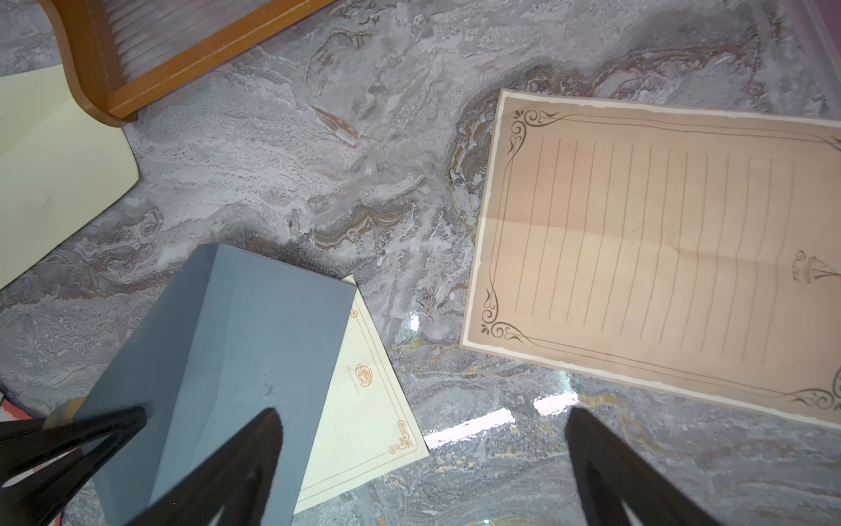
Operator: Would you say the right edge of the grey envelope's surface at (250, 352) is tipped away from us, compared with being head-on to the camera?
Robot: no
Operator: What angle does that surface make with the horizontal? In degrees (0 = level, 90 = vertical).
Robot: 3 deg
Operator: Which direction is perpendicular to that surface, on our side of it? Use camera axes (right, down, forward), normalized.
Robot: x=-0.11, y=0.00, z=-0.99
